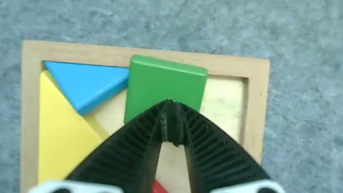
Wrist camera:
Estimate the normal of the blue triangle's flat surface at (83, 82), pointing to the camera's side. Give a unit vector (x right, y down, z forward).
[-0.08, -0.08, -0.99]
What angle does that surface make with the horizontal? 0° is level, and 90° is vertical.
18°
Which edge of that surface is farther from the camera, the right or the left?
left
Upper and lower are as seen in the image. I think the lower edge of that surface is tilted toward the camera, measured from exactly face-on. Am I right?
yes
